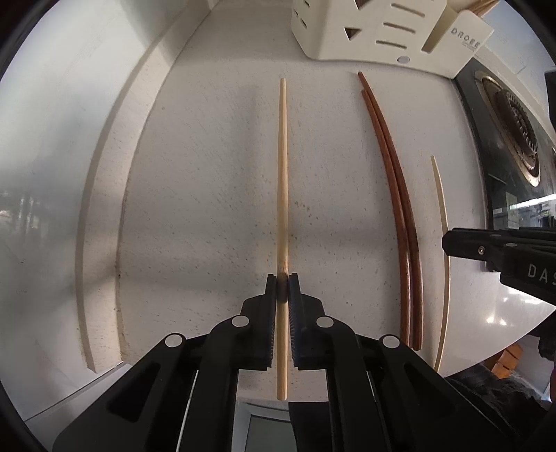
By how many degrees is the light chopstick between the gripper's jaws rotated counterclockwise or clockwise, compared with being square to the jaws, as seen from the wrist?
0 degrees

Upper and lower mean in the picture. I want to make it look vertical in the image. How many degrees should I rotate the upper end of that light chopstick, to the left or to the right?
0 degrees

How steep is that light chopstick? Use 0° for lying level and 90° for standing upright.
7 degrees

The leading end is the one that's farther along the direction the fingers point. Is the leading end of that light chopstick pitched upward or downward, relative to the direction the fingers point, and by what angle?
Upward by 62 degrees

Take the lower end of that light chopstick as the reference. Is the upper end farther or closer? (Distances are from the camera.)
Farther

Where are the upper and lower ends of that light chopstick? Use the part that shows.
(282, 78) and (282, 400)

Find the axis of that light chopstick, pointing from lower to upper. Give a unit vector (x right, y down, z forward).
[0.00, -0.97, 0.23]

